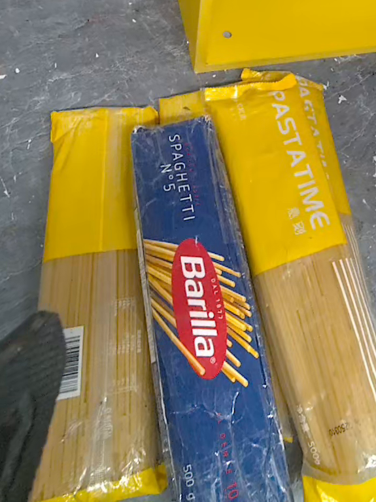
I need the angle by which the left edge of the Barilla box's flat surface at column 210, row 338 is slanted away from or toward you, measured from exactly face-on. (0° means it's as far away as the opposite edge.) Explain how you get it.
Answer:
Normal (right, down, forward): x=0.04, y=-0.25, z=-0.97
Result: toward by 5°
